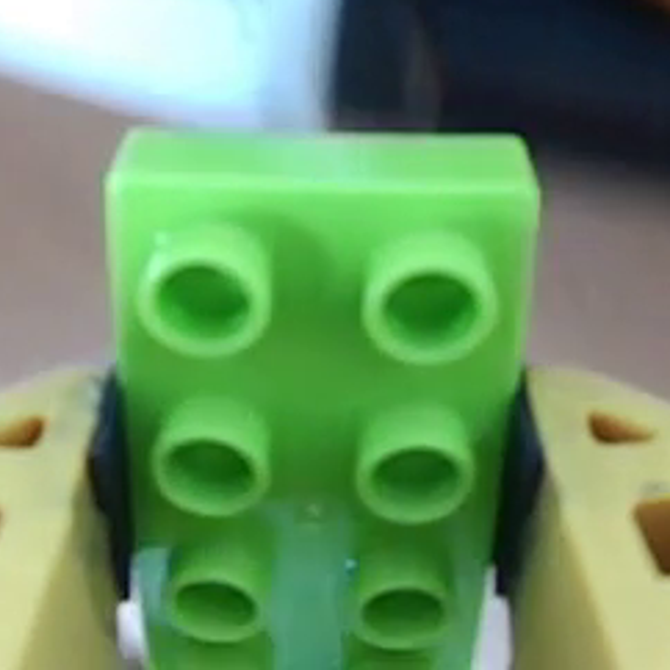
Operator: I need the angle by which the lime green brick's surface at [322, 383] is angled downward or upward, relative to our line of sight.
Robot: 32° down.
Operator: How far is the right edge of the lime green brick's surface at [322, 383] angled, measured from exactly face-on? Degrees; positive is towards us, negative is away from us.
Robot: 0
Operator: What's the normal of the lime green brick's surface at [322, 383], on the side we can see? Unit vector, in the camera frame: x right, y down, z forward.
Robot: (0.01, 0.49, -0.87)
